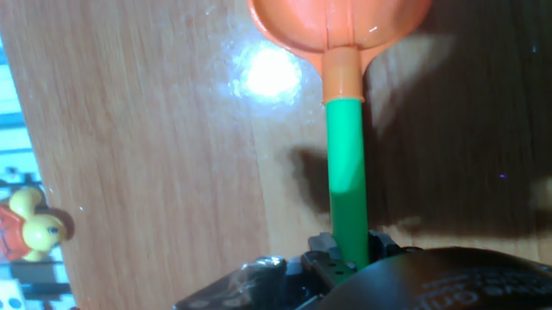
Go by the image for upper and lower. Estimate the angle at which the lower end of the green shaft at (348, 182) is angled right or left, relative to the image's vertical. 2 degrees right.
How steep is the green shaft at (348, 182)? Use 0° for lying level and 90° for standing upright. 22 degrees.
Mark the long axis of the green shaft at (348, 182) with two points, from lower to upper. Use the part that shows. (351, 270) and (345, 98)
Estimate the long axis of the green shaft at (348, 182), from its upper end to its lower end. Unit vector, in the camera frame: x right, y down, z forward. x=0.01, y=0.99, z=-0.14
